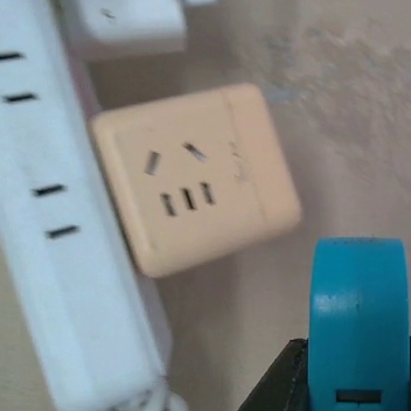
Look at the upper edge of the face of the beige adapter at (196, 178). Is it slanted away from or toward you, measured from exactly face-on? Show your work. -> Normal (right, down, forward): x=0.14, y=-0.15, z=-0.98
Result: Away.
